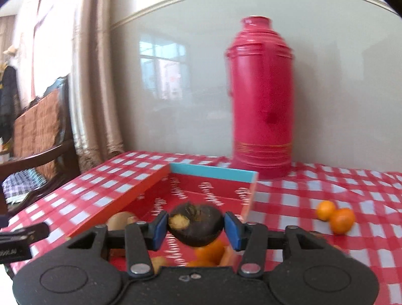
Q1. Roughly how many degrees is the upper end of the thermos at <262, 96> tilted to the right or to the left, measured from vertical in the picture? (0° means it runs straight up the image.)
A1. 2 deg left

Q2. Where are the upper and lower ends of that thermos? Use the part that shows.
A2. <254, 16> and <260, 179>

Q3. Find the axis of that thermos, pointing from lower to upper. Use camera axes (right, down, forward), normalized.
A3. x=-0.08, y=-0.94, z=-0.33

